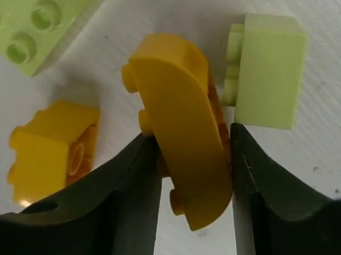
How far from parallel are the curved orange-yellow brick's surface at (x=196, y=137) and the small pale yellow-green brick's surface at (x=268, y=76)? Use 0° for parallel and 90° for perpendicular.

14 degrees

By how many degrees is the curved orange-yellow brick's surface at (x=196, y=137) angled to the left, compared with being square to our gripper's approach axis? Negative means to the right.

-7

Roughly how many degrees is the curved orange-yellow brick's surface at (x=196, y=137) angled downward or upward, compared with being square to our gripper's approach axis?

24 degrees up

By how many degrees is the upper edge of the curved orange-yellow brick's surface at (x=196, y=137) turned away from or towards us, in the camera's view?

34 degrees towards

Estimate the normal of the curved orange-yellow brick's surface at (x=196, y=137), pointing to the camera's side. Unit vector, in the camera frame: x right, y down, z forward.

(0.02, 0.54, -0.84)

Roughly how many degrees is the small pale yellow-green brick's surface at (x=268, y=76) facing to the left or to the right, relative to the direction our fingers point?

5 degrees left

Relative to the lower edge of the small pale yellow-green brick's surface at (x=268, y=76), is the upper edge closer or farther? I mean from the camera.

closer

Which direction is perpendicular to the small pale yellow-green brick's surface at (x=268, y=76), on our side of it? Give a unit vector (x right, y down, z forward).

(-0.17, 0.41, -0.90)

